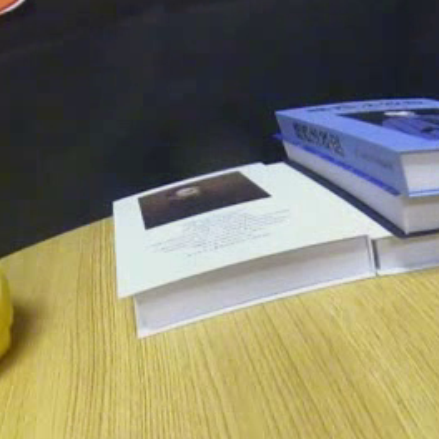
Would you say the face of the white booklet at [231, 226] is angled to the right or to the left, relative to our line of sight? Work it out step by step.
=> Normal (right, down, forward): [-0.30, -0.89, -0.35]
Result: Left
